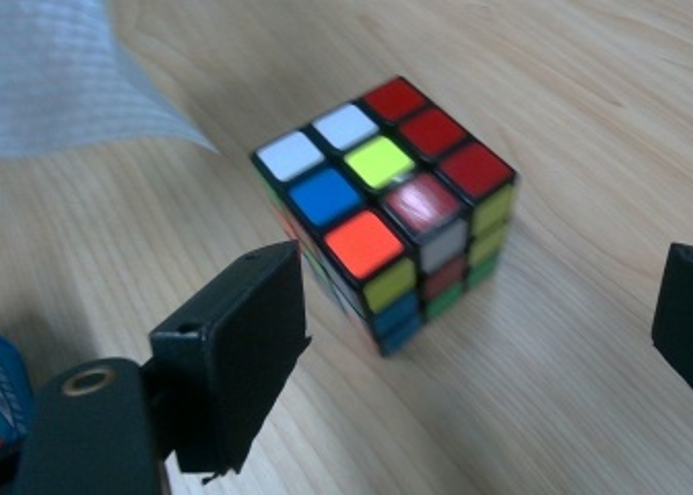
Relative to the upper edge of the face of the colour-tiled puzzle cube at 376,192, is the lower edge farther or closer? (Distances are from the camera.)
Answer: Closer.
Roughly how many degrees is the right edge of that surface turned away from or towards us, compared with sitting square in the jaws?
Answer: Towards by 1°.
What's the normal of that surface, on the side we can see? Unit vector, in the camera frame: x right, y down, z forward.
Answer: (-0.17, -0.51, -0.84)
